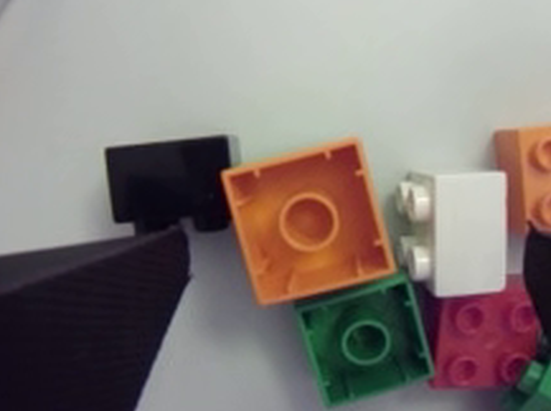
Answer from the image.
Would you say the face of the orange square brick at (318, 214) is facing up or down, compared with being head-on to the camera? down
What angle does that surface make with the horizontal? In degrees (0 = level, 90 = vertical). 5°
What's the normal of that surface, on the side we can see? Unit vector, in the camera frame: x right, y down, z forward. (-0.08, 0.17, -0.98)
